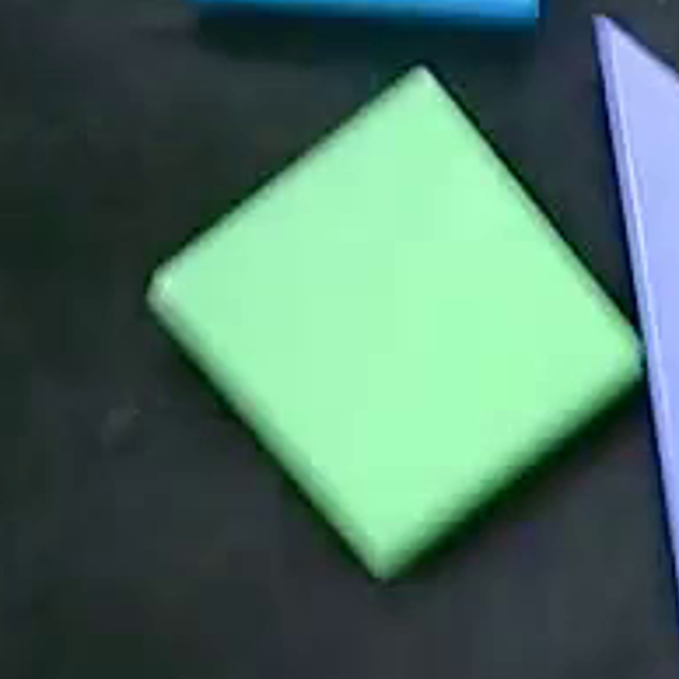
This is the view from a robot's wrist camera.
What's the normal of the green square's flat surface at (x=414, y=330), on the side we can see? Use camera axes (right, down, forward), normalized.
[-0.19, -0.09, -0.98]
